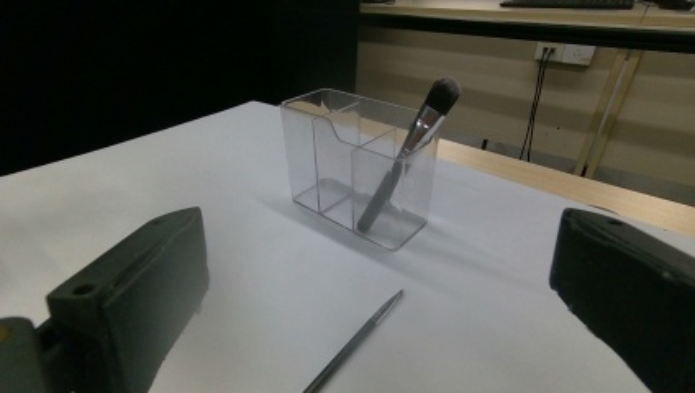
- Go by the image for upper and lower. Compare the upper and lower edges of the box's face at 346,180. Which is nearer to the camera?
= upper
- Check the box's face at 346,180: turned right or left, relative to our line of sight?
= left
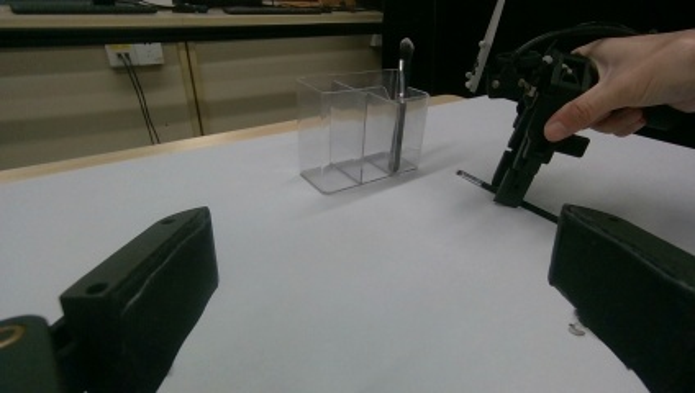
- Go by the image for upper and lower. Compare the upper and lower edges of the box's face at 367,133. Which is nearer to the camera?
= upper
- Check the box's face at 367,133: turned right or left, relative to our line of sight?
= right
